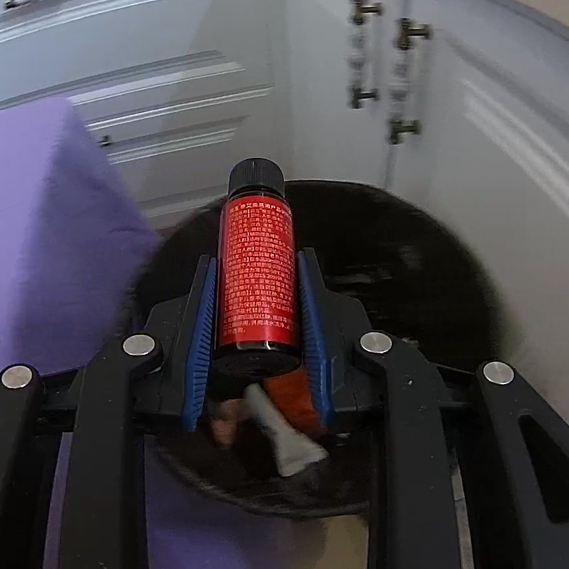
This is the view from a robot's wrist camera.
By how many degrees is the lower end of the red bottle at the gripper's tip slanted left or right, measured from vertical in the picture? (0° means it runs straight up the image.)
1 degree right
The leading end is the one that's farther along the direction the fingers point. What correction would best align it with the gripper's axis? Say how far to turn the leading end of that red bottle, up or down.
turn it 29 degrees down
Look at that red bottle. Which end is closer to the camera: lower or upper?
lower
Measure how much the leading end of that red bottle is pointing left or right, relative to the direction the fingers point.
1 degree left
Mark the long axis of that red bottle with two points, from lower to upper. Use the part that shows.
column 259, row 379 and column 255, row 158
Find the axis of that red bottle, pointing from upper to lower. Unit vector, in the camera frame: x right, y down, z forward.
(0.05, 0.87, -0.49)
